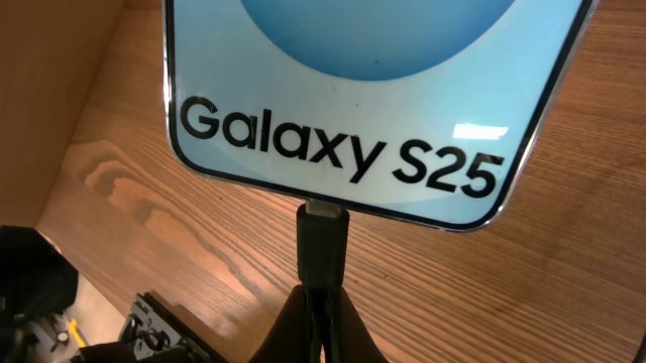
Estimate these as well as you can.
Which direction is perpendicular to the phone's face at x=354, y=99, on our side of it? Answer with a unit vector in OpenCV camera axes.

(-0.18, 0.31, -0.93)

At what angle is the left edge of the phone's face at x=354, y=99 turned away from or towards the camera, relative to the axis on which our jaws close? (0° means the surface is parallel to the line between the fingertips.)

11° away.

